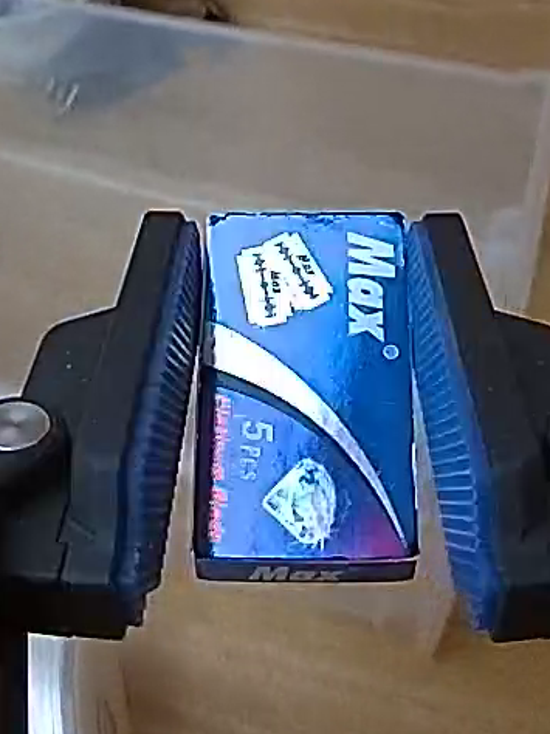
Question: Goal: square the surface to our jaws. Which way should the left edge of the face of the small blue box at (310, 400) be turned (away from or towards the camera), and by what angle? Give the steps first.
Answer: Normal (right, down, forward): (0.03, -0.44, -0.90)
Line between the fingertips: (1.00, 0.00, -0.01)
Result: Turn it 2 deg away from the camera.

